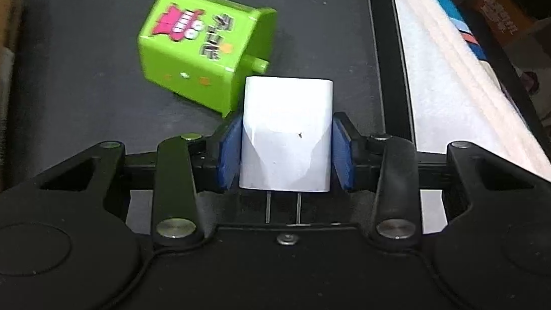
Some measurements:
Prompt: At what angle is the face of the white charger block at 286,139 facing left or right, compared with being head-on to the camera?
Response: left by 3°

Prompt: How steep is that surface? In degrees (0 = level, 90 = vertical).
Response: 6°

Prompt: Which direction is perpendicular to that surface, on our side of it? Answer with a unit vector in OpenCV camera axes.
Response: [-0.07, 0.01, -1.00]

